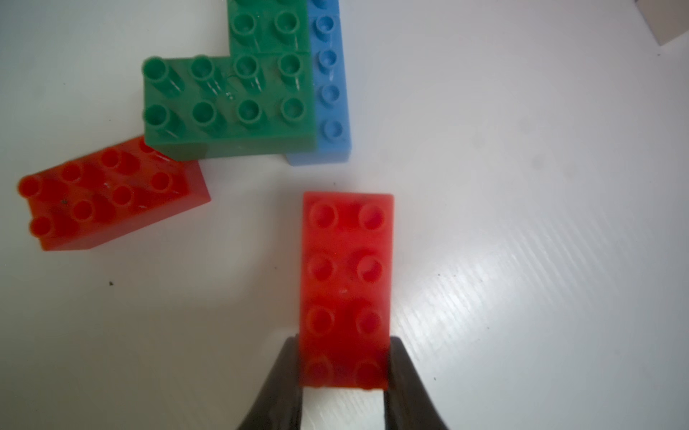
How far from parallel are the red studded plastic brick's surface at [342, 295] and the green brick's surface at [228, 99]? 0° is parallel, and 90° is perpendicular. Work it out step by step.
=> Normal (right, down, forward): (0.02, -0.07, -1.00)
Other normal: (0.08, -0.03, -1.00)
Result: 4 degrees
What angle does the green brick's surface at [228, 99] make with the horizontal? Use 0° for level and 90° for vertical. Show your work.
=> Normal (right, down, forward): (0.08, -0.03, -1.00)
Up: (0.07, -0.08, -0.99)
Result: 3 degrees
